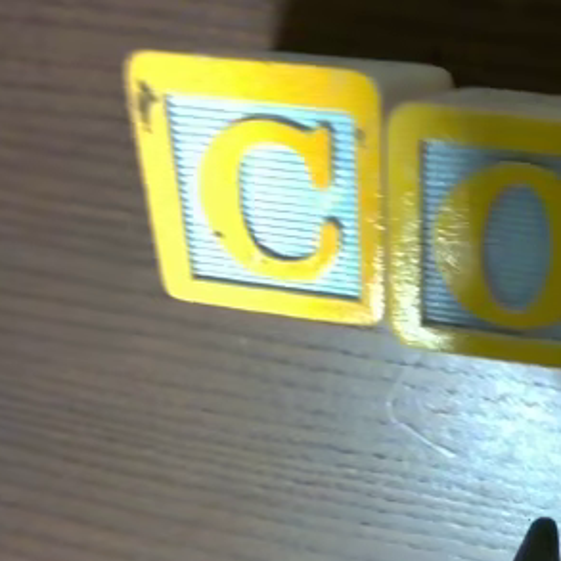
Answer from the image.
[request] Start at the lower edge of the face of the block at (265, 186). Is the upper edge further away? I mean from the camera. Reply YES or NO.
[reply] NO
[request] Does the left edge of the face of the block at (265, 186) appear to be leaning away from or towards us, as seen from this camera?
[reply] away
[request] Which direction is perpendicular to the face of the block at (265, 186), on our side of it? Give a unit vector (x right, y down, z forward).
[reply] (-0.48, 0.32, -0.81)
